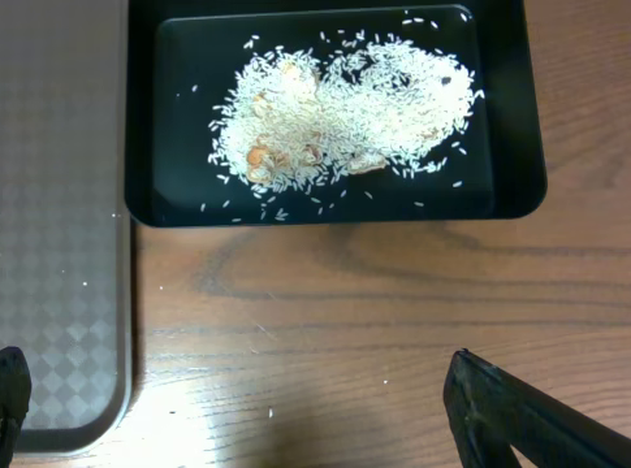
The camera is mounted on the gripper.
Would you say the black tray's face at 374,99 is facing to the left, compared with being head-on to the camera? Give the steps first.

Normal (right, down, forward): [0.13, -0.13, -0.98]
Result: no

